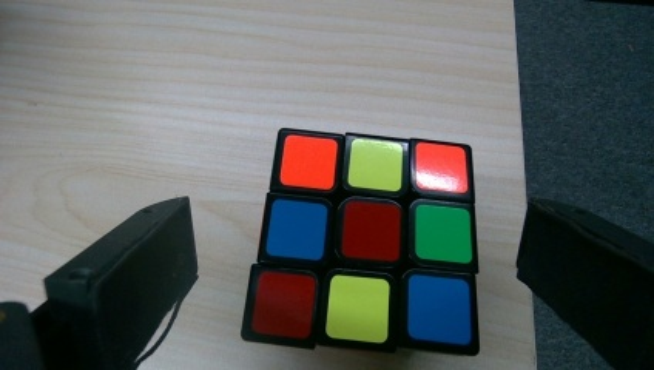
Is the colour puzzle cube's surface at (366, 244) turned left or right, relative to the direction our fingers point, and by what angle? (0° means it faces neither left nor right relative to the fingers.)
right by 4°
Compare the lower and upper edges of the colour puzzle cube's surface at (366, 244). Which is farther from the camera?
upper
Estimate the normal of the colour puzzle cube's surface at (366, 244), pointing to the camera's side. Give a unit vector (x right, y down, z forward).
(0.06, -0.31, -0.95)
